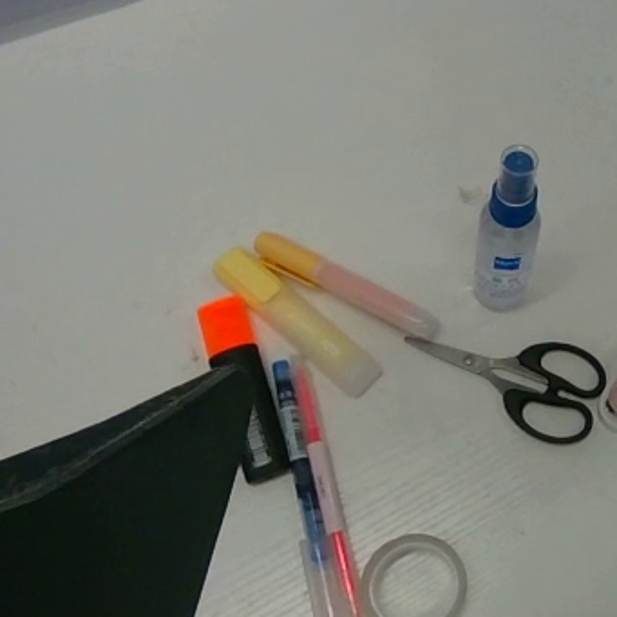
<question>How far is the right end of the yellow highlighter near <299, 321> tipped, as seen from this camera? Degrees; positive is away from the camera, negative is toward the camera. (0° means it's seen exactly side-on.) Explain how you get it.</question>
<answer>Ends: right <372, 384>; left <222, 256>
Axis, left to right (right, down, forward): (0.72, 0.63, -0.29)
Result: -17</answer>
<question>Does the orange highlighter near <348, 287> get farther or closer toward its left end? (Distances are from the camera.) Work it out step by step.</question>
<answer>Ends: left <255, 240>; right <437, 332>
Axis, right to left (right, down, forward): (-0.84, -0.44, 0.31)
Result: farther</answer>
